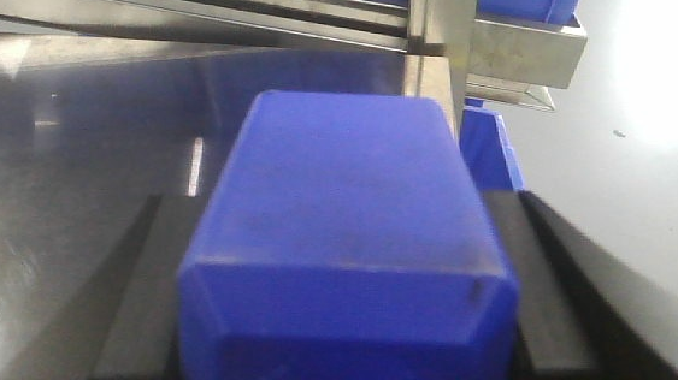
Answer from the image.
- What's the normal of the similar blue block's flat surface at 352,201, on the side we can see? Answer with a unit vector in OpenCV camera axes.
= (-0.02, -0.86, -0.52)
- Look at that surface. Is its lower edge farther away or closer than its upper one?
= Closer.
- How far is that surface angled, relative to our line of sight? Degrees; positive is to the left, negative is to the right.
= 1
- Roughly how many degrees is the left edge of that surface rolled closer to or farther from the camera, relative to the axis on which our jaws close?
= 2 degrees farther.
